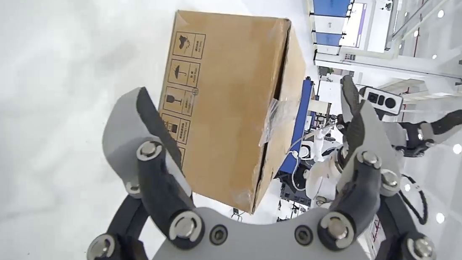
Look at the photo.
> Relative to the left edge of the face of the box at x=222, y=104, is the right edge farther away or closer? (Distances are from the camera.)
Closer.
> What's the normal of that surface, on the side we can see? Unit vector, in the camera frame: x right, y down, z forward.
(-0.41, 0.16, -0.90)
